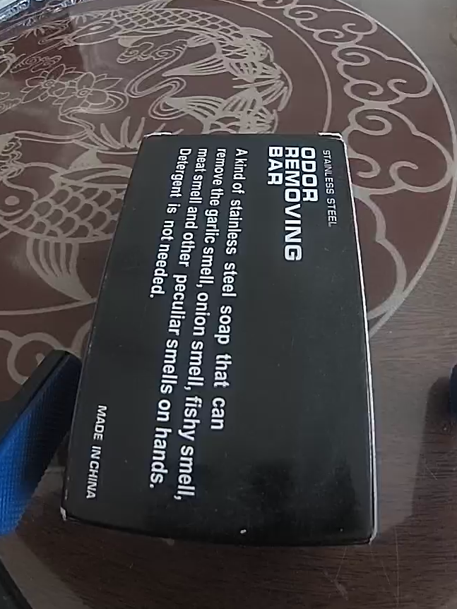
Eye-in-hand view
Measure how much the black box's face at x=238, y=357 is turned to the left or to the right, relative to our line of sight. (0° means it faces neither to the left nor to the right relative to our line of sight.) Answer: 3° left
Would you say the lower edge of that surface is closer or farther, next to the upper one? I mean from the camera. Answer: closer
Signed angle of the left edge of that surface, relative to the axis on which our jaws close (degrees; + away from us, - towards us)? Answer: 0
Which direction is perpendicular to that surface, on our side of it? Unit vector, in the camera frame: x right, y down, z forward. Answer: [-0.06, -0.46, -0.89]
